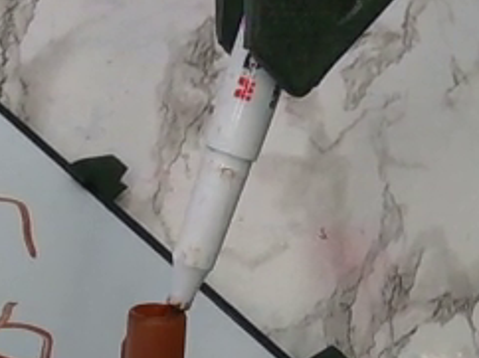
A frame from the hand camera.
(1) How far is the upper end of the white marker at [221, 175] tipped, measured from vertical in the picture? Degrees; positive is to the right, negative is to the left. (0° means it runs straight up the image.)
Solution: 17
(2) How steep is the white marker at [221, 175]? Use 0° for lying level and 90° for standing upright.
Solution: 39 degrees.
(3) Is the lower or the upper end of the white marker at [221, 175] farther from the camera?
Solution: Lower.
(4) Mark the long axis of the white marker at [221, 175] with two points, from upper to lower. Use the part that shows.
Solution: [265, 36] and [180, 306]
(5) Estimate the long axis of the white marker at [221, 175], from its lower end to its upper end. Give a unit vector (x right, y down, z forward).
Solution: [0.30, -0.94, -0.16]
